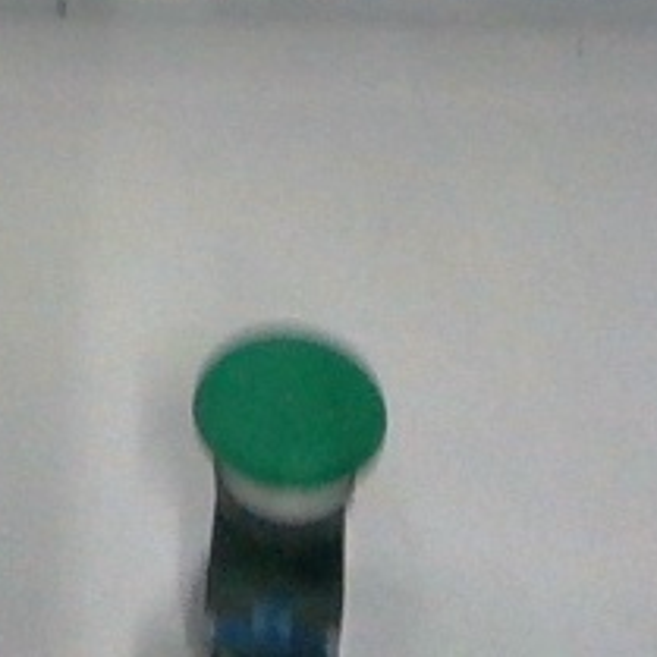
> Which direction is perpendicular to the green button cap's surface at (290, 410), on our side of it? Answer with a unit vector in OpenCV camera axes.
[0.06, -0.66, -0.75]
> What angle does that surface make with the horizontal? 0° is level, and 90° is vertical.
4°
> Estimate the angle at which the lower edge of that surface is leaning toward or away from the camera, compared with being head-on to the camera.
toward the camera by 38°
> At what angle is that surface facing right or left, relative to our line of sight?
right by 3°
